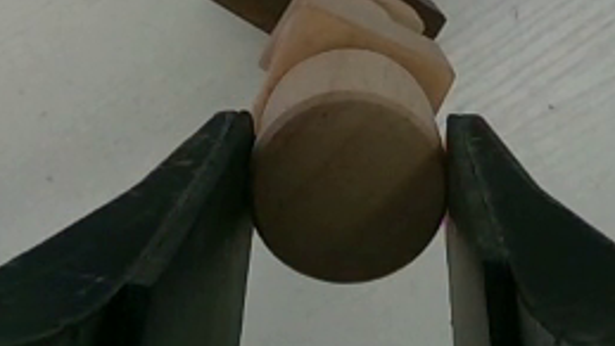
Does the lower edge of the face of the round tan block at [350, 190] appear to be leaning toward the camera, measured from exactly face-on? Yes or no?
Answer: No.
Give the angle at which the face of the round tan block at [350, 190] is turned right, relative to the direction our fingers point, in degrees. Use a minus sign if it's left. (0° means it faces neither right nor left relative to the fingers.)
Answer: 2
